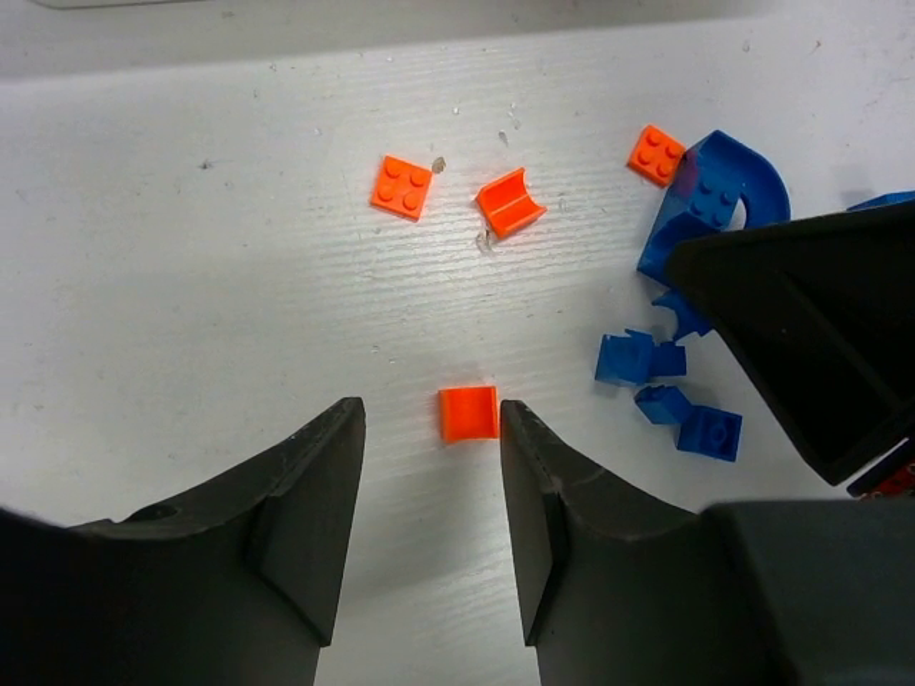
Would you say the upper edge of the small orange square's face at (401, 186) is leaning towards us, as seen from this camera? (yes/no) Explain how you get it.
Normal (right, down, forward): (0.18, -0.10, -0.98)
Result: no
